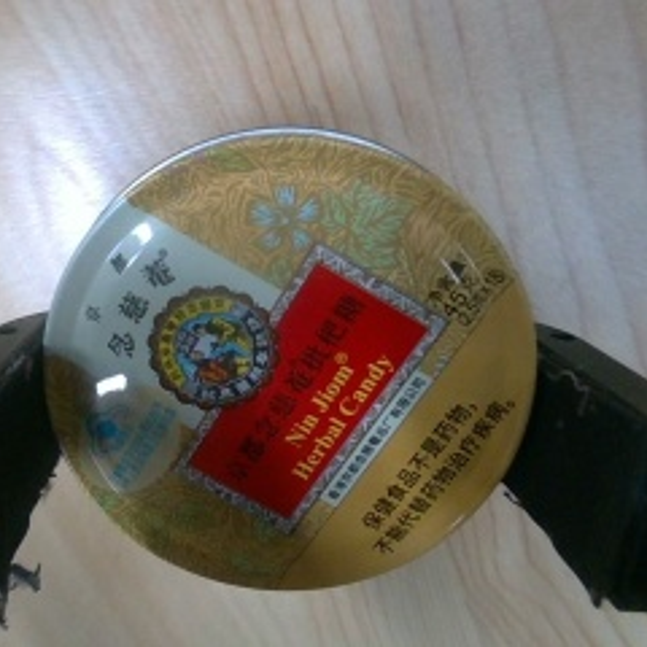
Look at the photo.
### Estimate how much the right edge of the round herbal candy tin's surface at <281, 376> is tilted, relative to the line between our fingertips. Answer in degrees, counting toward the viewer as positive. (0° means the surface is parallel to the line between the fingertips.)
4

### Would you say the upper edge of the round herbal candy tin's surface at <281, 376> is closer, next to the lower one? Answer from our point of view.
Yep

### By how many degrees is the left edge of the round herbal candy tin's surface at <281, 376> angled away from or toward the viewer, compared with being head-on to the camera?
3 deg toward

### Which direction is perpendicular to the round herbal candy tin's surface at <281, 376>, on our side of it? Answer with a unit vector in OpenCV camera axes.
[0.12, 0.25, -0.96]

